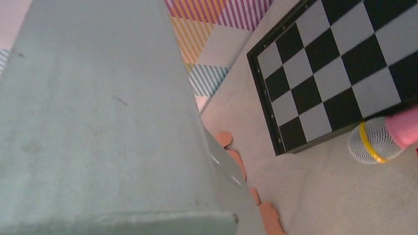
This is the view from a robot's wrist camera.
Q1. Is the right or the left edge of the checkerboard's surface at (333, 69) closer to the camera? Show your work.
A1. Normal (right, down, forward): x=-0.83, y=0.02, z=-0.55
Result: the right edge

